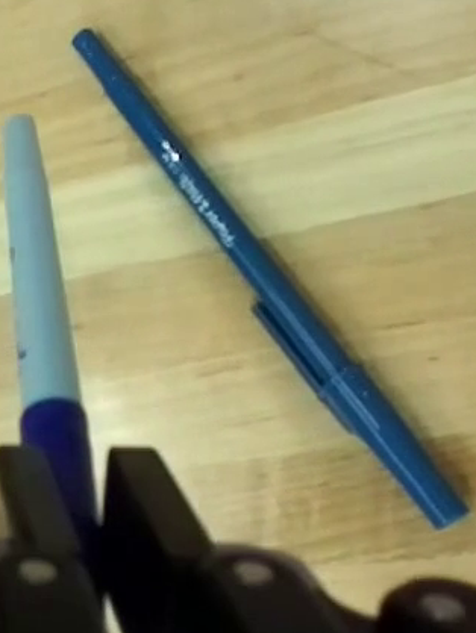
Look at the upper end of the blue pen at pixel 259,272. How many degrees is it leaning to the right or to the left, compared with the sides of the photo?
37 degrees left.
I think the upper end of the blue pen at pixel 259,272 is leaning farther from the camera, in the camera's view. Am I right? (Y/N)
Y
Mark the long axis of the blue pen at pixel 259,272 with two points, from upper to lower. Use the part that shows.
79,32 and 449,524
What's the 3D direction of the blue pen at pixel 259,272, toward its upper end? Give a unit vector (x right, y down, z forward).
(-0.55, -0.79, 0.26)
